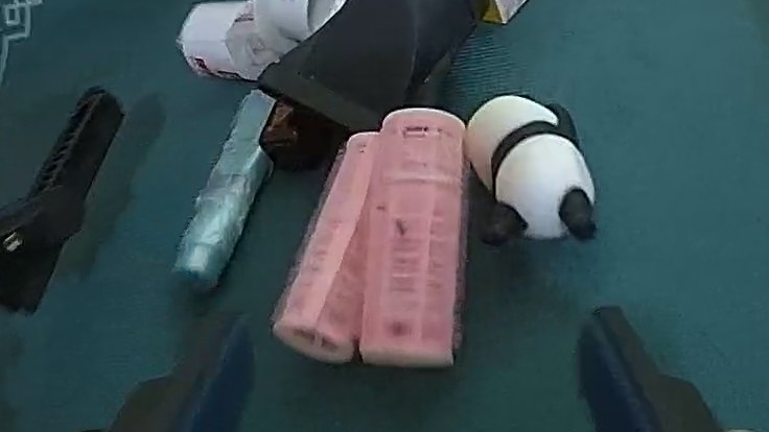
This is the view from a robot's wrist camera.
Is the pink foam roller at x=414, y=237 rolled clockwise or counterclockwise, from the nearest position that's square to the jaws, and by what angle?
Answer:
Clockwise by 3°
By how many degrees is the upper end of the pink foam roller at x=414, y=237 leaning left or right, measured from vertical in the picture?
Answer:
Right by 2°
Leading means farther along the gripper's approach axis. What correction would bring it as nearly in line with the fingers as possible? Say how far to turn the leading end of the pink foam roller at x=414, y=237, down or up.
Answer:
Turn it down by 50°
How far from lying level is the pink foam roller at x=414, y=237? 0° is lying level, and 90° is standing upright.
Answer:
14°
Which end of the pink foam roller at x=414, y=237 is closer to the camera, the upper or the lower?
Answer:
Lower
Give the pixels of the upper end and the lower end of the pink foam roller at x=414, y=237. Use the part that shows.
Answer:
x=419, y=108 and x=409, y=366
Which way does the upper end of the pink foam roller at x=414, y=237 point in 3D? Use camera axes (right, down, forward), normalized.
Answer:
[0.05, -0.94, 0.33]
